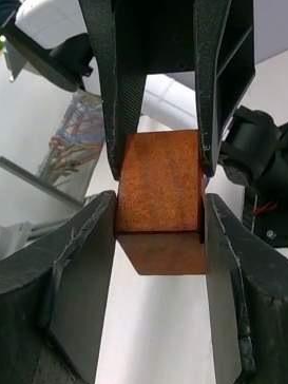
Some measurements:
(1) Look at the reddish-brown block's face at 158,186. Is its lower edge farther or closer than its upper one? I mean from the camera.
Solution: Closer
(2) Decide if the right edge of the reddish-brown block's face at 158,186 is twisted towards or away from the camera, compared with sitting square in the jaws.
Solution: Towards
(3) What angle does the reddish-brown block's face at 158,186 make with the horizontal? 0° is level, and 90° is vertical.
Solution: 34 degrees
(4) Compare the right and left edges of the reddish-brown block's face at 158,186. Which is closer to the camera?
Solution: Right
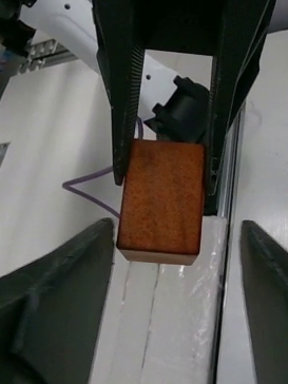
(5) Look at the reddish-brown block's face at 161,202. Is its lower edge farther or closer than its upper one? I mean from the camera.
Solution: Closer
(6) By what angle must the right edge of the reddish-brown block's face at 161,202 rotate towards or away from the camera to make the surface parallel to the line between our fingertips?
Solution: Turn it towards the camera by 5 degrees
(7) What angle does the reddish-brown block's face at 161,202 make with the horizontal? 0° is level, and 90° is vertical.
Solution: 32 degrees
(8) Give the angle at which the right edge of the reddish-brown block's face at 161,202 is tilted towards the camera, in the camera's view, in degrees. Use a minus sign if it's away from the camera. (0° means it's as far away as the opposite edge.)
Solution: 0
